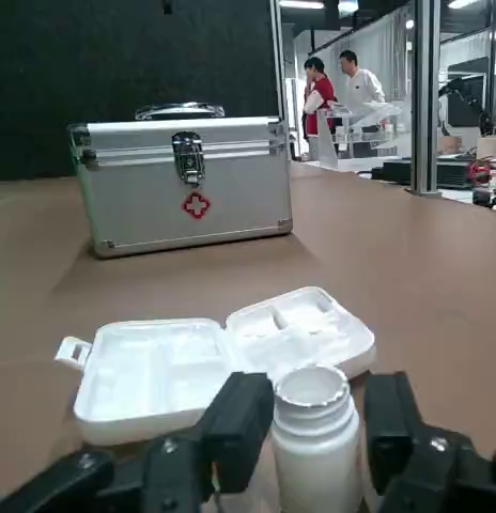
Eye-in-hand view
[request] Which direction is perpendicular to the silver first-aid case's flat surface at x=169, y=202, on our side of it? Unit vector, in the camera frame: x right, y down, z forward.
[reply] [0.16, 0.27, -0.95]
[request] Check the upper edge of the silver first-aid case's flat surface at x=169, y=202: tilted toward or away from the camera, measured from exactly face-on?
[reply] toward
